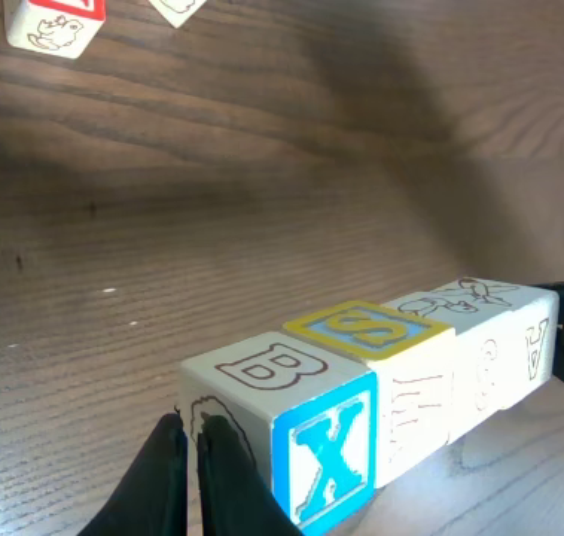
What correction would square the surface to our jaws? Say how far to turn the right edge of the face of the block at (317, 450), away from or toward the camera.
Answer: turn it toward the camera by 34°
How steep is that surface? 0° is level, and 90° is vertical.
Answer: 13°
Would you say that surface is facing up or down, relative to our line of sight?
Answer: down
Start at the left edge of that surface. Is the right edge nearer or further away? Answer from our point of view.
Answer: further away
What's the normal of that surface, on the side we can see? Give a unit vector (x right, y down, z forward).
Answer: (0.69, 0.12, -0.71)
